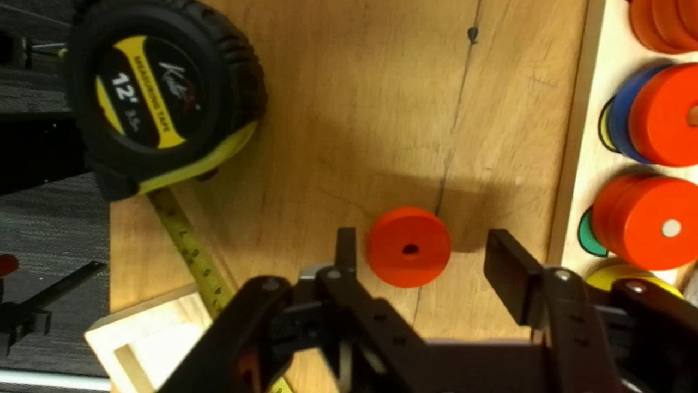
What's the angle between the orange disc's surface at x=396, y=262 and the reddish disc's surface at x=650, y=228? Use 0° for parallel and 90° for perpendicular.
7 deg.
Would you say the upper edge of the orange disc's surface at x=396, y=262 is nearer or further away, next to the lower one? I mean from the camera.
Nearer.
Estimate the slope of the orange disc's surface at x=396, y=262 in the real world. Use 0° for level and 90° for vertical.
4 deg.
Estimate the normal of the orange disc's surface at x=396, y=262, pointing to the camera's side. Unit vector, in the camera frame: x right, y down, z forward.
(0.02, 0.33, -0.94)
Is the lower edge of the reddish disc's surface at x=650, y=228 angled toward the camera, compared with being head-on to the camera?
Nope.
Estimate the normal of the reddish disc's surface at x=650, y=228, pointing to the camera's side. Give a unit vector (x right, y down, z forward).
(0.00, 0.21, -0.98)
